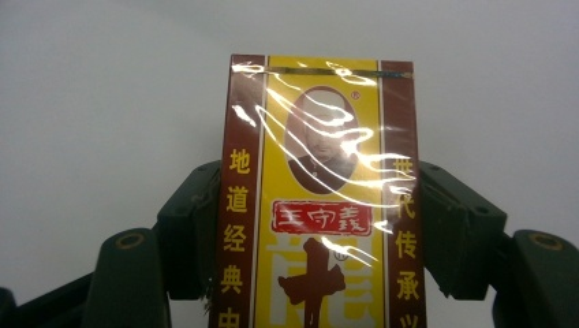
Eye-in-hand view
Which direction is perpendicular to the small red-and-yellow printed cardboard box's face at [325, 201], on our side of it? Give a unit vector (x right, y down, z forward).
[-0.01, -0.22, -0.98]
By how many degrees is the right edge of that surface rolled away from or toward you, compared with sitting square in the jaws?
toward by 1°
